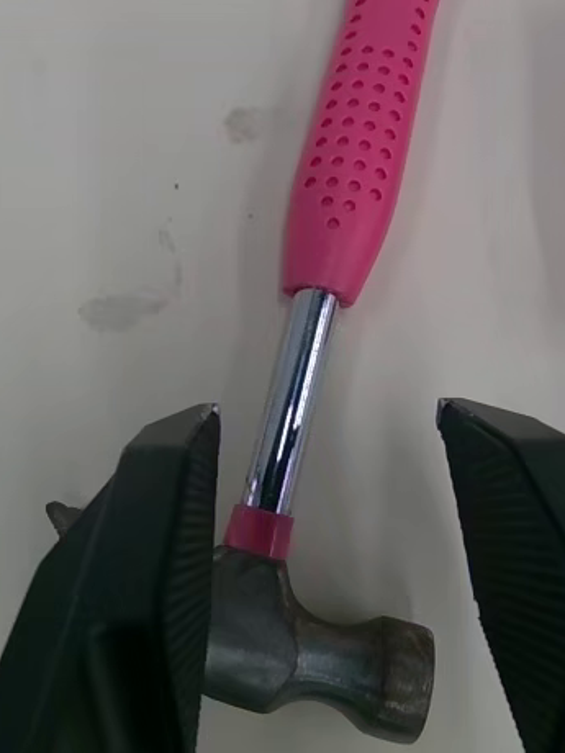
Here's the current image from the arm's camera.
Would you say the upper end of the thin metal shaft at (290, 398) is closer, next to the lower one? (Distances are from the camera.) no
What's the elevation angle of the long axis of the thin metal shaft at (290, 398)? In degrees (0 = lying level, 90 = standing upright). 3°
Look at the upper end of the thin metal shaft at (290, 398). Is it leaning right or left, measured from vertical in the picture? right
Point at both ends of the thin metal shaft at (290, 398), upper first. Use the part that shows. (317, 289) and (263, 509)
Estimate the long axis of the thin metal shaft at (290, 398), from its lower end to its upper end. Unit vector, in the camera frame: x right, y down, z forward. x=0.23, y=-0.93, z=0.29
